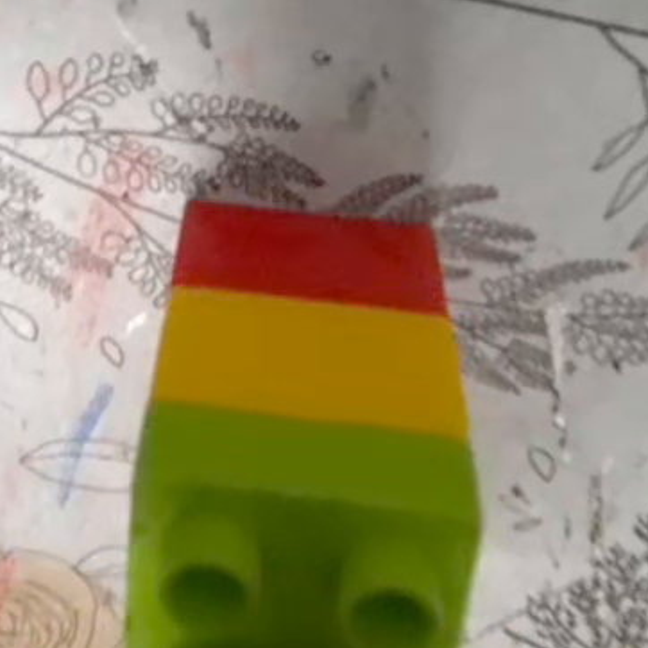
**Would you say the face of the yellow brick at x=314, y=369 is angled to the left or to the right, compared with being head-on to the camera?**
right

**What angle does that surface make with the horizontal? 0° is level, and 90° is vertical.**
90 degrees

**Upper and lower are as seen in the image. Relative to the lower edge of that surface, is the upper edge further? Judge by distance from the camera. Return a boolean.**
true

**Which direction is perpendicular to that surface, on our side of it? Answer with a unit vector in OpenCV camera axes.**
[0.13, -0.83, -0.54]

